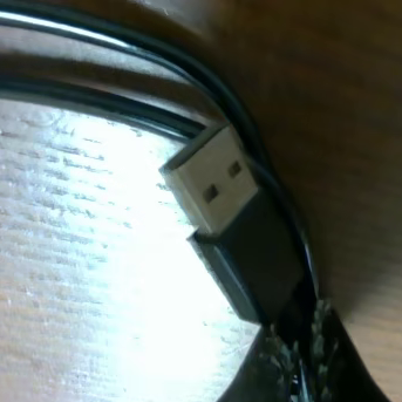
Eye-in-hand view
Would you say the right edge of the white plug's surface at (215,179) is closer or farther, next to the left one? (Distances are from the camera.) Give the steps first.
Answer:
Normal (right, down, forward): x=0.45, y=0.10, z=-0.89
Result: Farther
